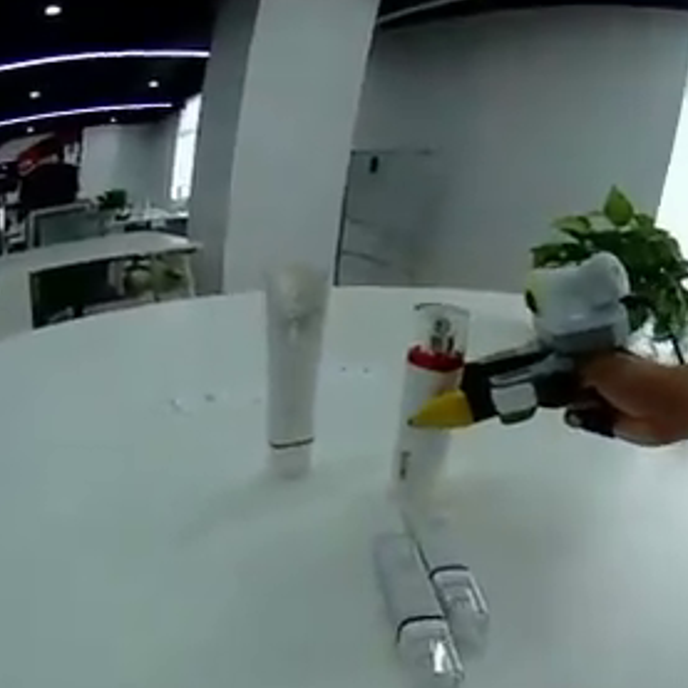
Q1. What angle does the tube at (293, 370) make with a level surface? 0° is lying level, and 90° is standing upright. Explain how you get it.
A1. Ends: lower (288, 475); upper (302, 266)
Axis, upper to lower (right, down, forward): (-0.09, 0.98, 0.19)
Up: (0.09, -0.96, -0.28)
Result: 85°

